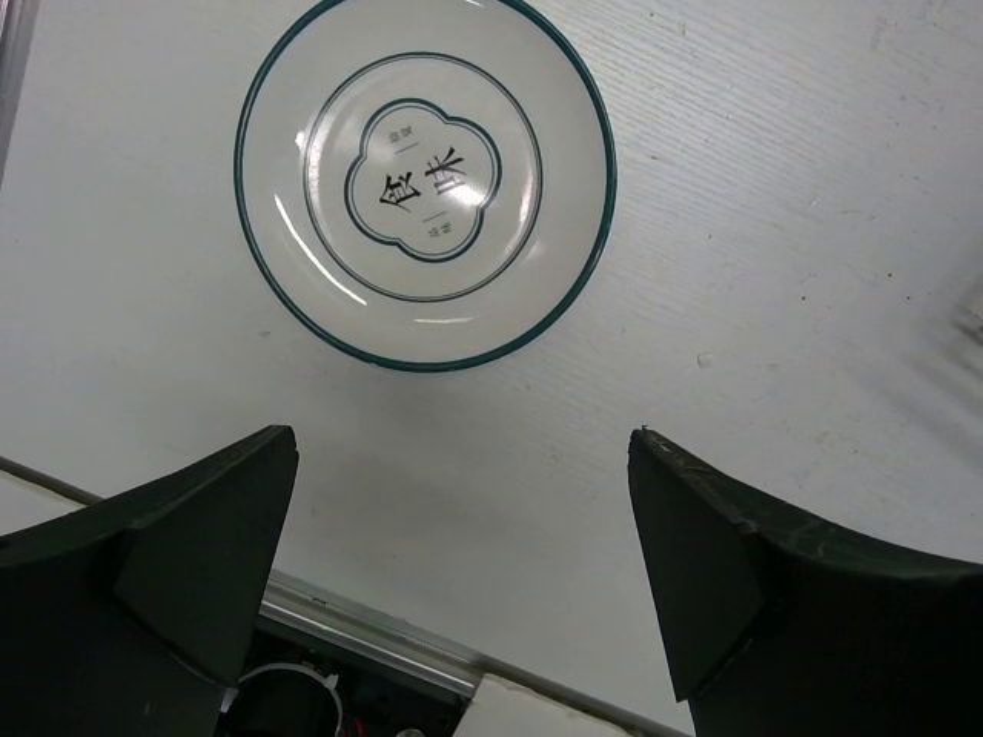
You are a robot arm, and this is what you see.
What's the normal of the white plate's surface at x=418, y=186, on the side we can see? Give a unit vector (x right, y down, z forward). [-0.04, 0.25, -0.97]
